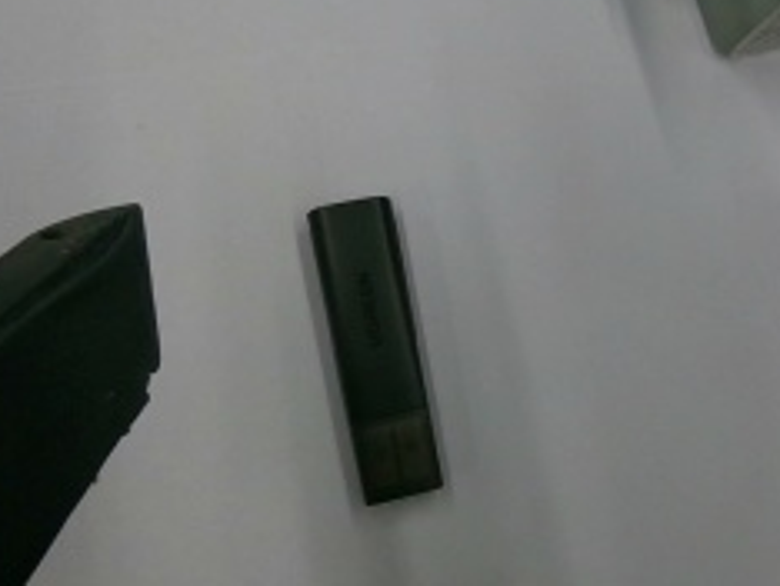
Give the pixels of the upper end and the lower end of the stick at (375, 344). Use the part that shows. (347, 201) and (405, 497)
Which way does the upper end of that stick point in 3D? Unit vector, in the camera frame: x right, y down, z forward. [-0.20, -0.97, 0.12]
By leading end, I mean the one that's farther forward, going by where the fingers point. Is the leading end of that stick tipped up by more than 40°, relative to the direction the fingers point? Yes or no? Yes
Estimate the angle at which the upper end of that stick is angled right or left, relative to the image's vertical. 11° left
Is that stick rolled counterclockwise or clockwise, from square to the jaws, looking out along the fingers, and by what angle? 15° counterclockwise
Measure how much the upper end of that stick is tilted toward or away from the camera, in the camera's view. 3° away from the camera
